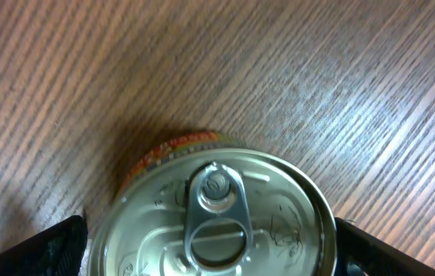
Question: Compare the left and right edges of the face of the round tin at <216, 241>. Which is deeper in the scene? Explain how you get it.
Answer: Normal (right, down, forward): (0.20, 0.20, -0.96)
Result: right

